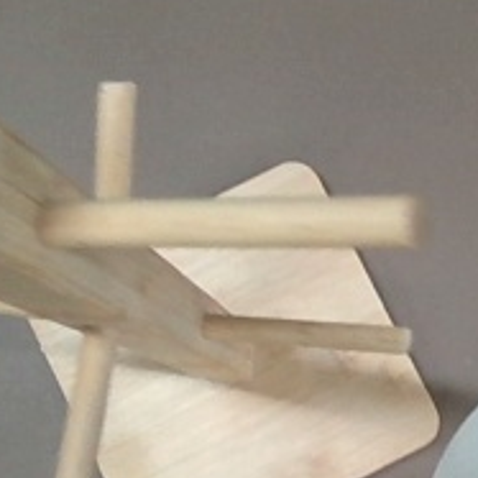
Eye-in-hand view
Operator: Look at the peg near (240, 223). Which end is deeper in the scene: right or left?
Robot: Left.
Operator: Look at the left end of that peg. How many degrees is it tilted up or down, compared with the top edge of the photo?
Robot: 1° down.
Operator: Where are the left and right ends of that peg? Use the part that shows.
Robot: (45, 226) and (422, 220)
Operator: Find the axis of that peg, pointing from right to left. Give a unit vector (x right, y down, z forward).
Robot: [-0.84, 0.02, 0.55]
